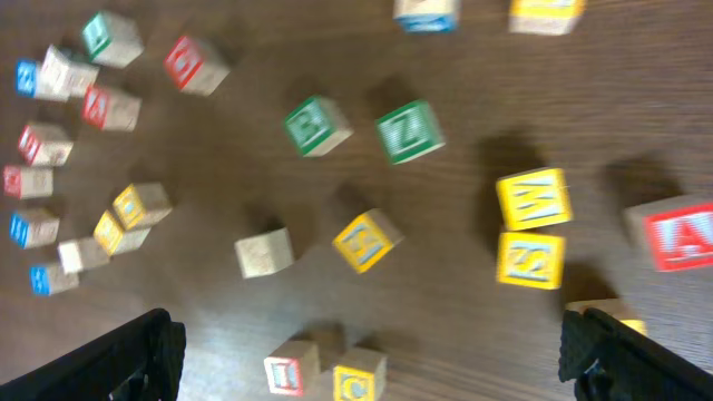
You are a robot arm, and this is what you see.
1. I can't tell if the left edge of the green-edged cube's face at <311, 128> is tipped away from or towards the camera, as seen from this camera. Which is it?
Away
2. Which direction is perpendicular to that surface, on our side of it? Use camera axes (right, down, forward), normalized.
x=-0.39, y=0.14, z=-0.91
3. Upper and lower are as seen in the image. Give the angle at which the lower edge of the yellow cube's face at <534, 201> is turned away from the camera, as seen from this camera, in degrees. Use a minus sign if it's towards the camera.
7
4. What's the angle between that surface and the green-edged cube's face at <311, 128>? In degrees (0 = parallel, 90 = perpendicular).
2°
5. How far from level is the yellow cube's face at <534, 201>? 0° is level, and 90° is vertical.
1°
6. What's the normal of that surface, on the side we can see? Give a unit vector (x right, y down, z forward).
x=-0.35, y=0.12, z=-0.93
